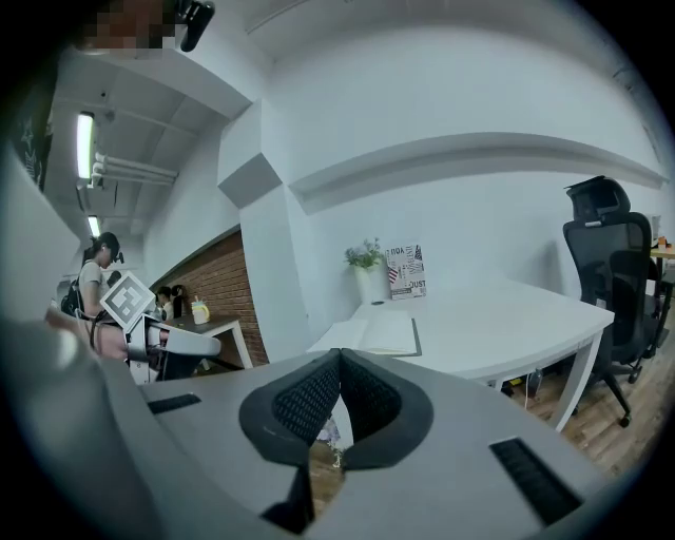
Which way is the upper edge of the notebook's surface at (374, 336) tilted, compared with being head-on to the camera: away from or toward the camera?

Away.

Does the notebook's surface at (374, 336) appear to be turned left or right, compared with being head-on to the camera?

Left.

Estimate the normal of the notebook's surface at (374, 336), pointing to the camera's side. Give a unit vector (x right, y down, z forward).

[-0.20, -0.98, 0.00]

